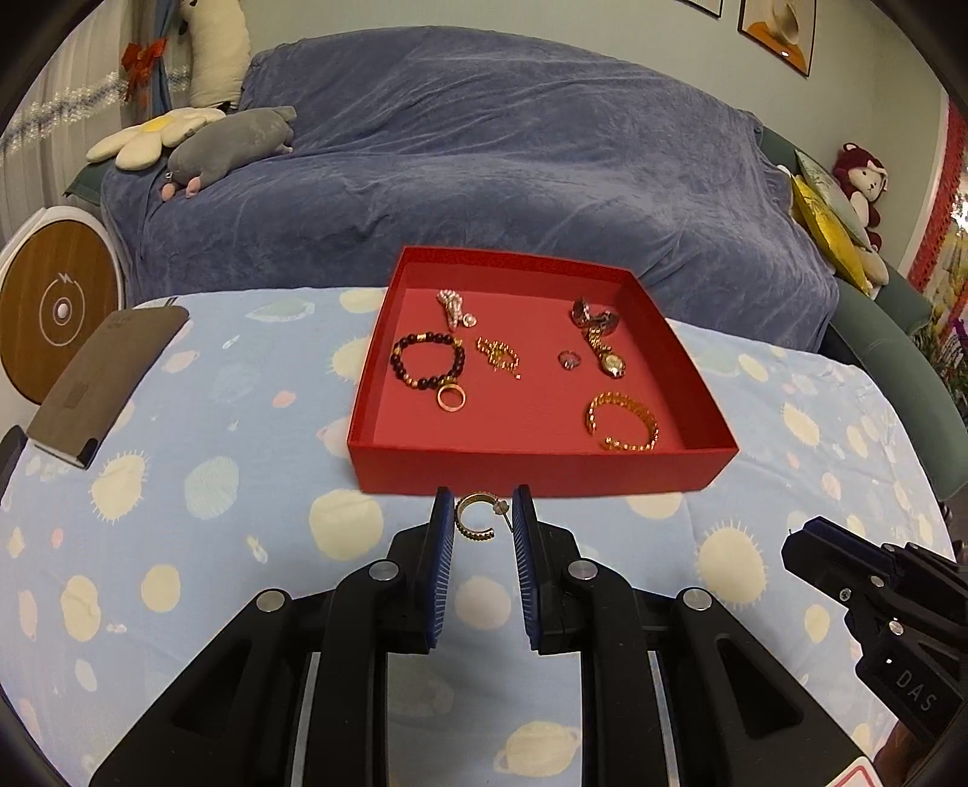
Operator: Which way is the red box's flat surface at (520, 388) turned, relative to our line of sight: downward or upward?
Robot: up
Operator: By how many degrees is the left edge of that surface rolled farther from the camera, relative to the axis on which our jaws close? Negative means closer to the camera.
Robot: -6
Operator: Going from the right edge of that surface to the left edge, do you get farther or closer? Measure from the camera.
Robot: closer
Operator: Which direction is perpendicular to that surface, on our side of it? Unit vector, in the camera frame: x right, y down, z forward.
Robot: [0.11, -0.69, -0.72]
